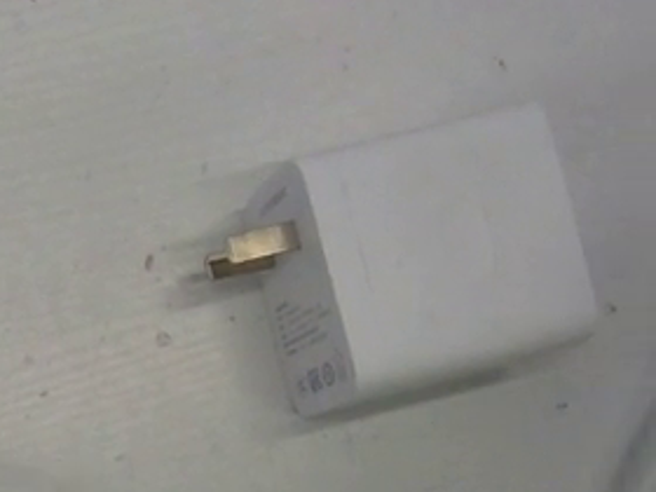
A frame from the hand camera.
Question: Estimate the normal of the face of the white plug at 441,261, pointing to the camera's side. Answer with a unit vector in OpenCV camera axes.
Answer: (0.41, -0.31, -0.86)

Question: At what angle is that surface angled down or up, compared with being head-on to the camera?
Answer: 19 degrees up

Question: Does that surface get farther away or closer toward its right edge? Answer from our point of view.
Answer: farther away

